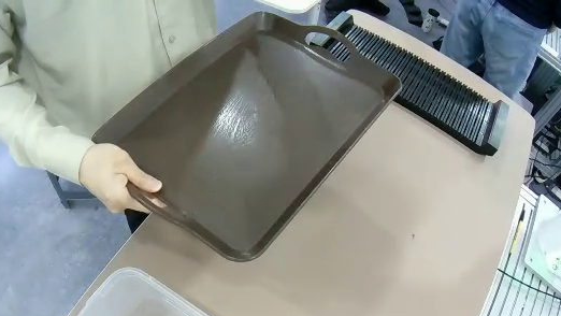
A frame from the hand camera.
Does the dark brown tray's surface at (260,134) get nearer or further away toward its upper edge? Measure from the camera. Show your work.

Normal (right, down, forward): (0.08, -0.57, -0.82)
Result: further away

